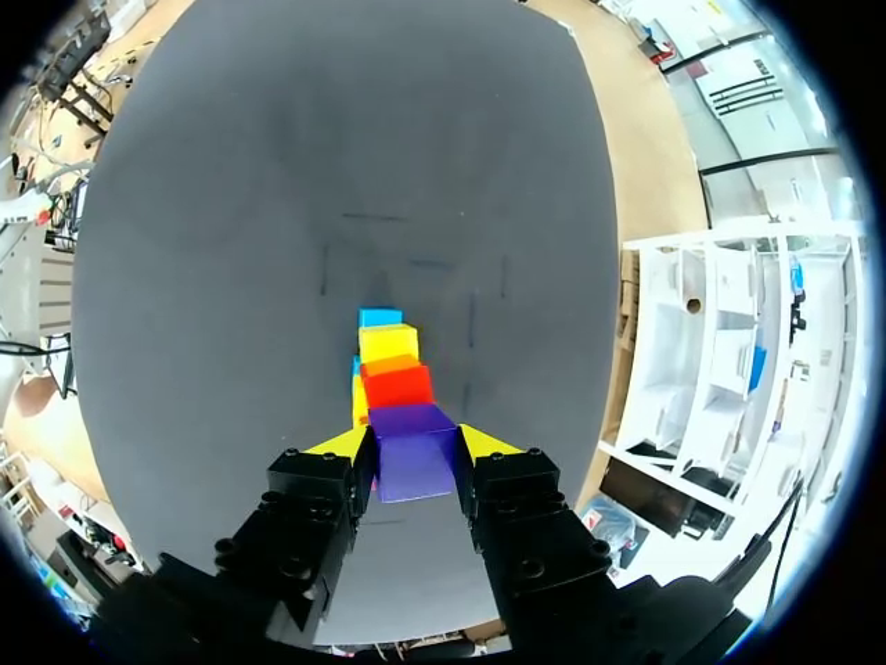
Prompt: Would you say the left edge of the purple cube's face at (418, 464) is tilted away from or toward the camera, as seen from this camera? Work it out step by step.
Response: Normal (right, down, forward): (0.33, 0.12, -0.94)
Result: toward the camera

